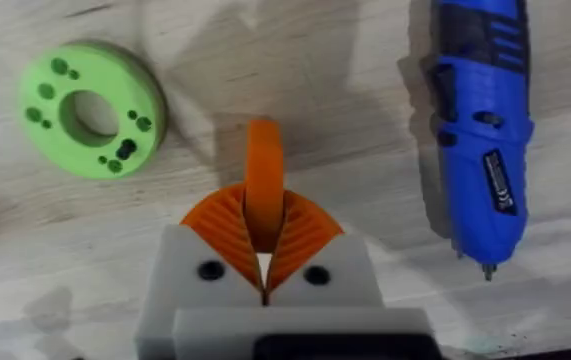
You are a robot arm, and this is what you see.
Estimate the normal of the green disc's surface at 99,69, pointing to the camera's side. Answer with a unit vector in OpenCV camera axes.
[0.06, 0.47, -0.88]
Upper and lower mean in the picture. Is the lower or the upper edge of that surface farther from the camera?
lower
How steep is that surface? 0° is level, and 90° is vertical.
0°
